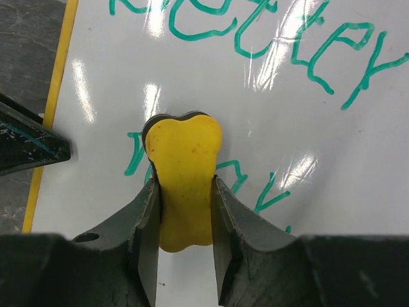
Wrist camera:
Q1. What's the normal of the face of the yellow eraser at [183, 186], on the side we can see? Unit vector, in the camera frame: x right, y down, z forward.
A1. [0.25, 0.21, -0.94]

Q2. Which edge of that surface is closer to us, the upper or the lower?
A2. upper

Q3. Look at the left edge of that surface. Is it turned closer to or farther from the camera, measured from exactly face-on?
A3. closer

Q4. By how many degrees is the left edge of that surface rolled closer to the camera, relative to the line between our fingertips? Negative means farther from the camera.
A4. 12

